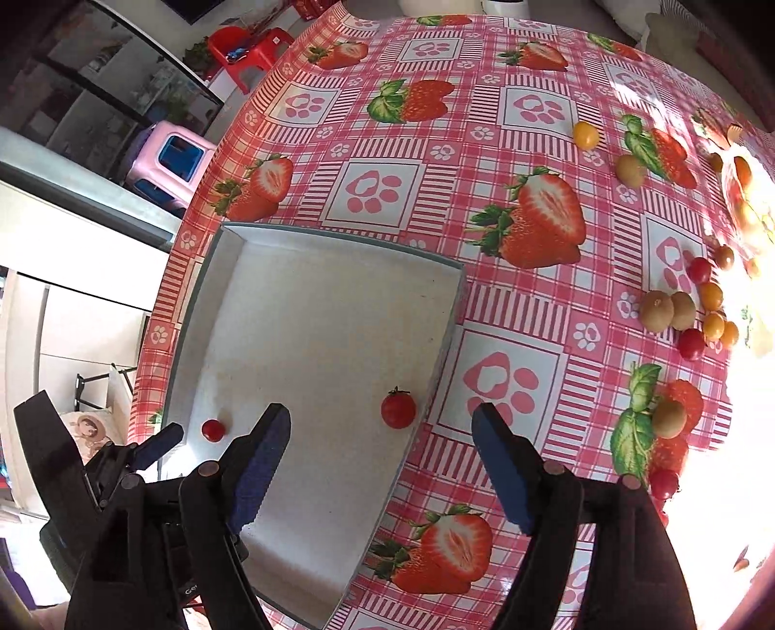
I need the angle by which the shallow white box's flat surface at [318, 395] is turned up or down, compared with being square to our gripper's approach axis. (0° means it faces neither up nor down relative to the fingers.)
up by 25 deg

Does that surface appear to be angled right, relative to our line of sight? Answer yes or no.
no

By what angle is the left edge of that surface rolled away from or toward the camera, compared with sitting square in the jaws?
away from the camera by 18 deg

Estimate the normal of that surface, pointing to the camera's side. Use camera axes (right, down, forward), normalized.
[-0.29, -0.22, -0.93]

